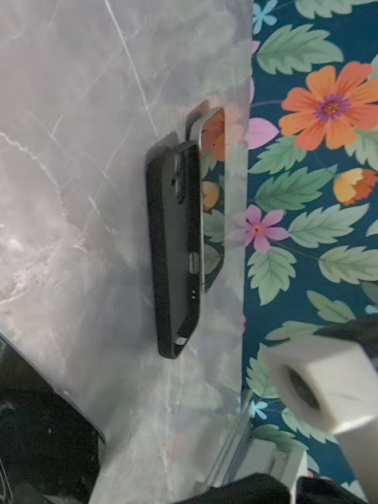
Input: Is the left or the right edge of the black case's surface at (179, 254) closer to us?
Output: The left edge.
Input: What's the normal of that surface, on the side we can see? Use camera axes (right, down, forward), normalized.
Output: (0.97, 0.02, -0.22)
